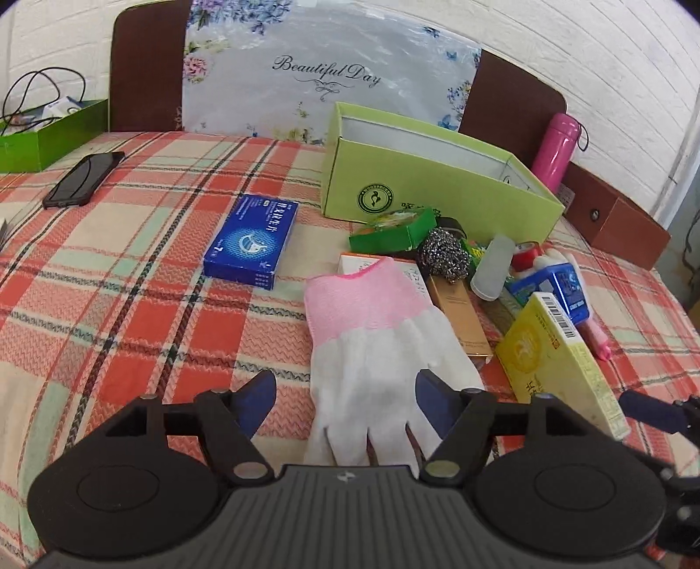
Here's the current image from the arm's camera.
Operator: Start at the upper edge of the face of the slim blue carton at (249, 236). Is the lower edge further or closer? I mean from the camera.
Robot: Closer.
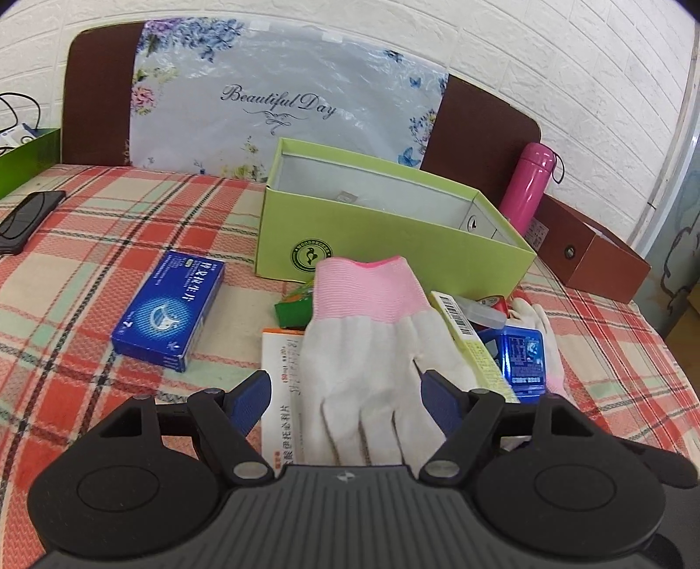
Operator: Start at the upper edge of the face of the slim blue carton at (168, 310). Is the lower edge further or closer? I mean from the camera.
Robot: Closer.
